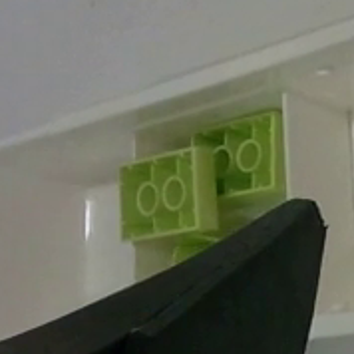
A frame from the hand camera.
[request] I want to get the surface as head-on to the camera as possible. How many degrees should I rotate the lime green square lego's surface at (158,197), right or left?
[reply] turn it 44° right
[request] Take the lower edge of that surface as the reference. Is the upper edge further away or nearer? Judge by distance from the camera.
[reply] further away
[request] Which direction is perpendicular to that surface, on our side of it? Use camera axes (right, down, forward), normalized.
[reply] (-0.67, -0.18, -0.72)
